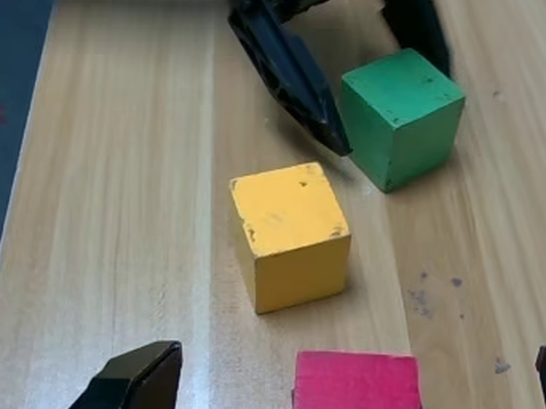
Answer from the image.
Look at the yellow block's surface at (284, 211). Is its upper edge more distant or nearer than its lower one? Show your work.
Normal (right, down, forward): (0.01, -0.69, -0.72)
Result: More distant.
